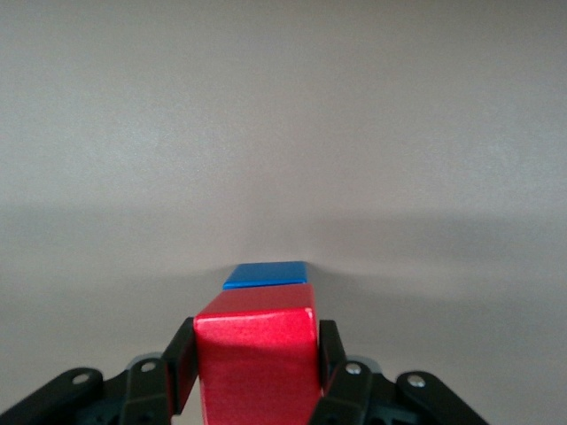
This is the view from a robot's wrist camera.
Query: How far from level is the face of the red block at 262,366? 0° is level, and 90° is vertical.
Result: 4 degrees
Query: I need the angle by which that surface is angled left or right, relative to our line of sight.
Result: Left by 6 degrees
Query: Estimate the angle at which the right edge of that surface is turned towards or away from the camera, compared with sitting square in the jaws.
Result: Towards the camera by 3 degrees
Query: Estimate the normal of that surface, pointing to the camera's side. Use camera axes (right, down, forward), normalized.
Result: (-0.05, 0.02, -1.00)
